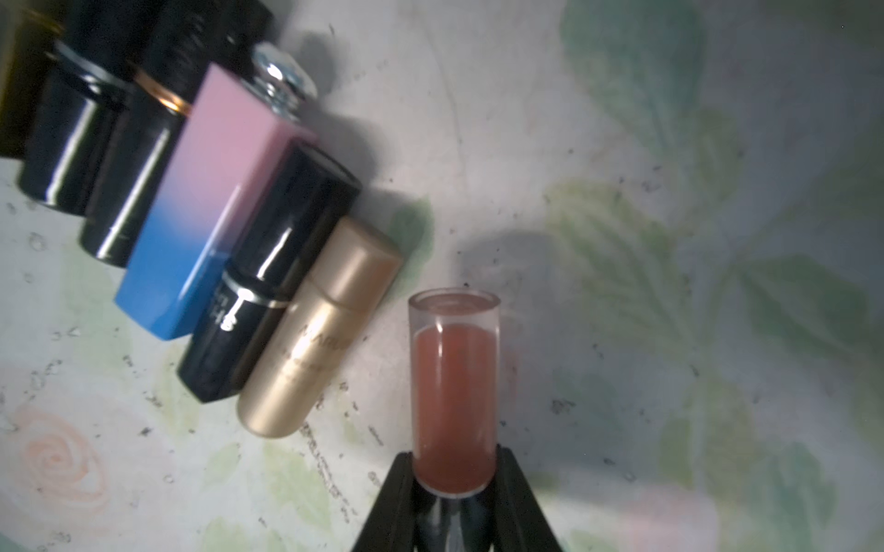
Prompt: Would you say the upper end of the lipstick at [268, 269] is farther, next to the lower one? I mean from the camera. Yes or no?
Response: no

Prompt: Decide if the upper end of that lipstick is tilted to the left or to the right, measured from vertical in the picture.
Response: right

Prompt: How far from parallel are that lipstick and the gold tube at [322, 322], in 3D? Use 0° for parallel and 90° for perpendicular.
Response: 2 deg

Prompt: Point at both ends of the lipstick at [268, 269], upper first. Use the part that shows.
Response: [332, 159] and [192, 398]

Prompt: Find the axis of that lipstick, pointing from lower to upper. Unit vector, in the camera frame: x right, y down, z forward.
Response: (0.60, -0.78, -0.17)

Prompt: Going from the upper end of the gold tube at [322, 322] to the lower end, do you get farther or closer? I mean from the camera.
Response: farther

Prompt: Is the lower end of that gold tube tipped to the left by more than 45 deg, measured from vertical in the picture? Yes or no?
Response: no

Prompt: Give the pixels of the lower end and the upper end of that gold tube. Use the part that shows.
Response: [255, 434] and [377, 231]

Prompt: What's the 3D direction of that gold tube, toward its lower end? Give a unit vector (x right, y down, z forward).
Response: (-0.58, 0.80, 0.17)

